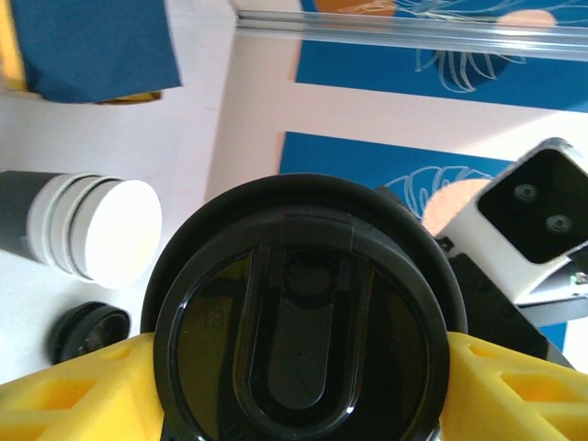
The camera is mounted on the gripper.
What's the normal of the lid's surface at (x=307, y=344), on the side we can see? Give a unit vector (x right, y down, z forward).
[-0.02, 0.07, -1.00]

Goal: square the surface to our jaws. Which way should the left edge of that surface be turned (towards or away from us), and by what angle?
0°

